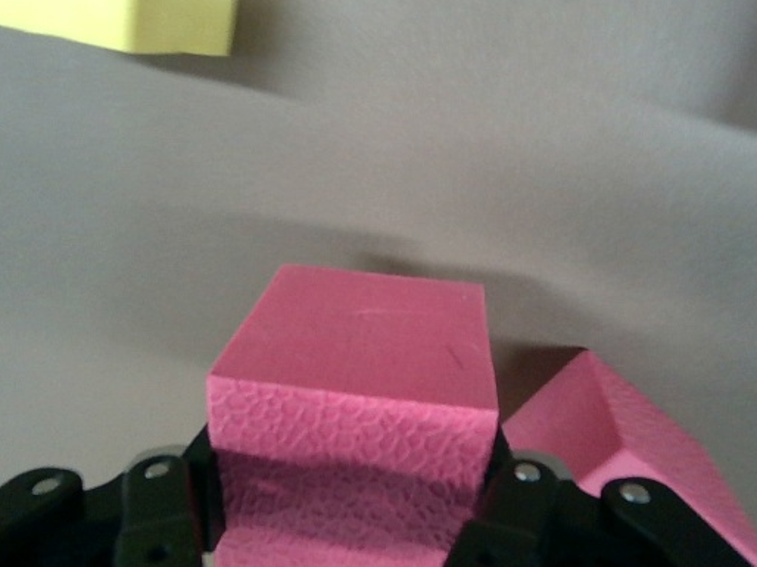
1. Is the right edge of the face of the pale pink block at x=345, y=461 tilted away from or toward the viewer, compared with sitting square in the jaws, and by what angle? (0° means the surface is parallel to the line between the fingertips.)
Toward the viewer by 3°
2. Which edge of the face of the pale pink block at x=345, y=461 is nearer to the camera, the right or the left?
The right edge
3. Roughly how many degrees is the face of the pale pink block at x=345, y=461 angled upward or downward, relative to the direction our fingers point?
Downward by 14°
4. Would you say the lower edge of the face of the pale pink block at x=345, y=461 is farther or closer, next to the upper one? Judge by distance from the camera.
Farther
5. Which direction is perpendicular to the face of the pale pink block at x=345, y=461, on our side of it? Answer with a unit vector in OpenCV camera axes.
[-0.08, 0.43, -0.90]
